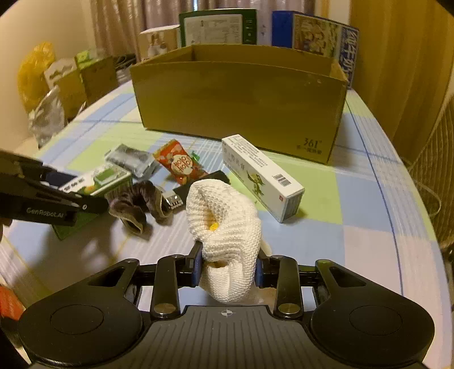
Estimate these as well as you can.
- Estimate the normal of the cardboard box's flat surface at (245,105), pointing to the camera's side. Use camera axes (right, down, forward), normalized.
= (-0.37, 0.67, -0.65)
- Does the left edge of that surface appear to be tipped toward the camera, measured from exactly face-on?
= no
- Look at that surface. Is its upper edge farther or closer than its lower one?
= closer
